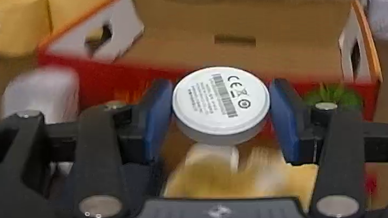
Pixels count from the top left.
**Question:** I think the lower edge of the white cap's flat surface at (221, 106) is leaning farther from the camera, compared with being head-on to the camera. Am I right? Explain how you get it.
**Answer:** Normal (right, down, forward): x=-0.09, y=-0.59, z=-0.80
Result: no

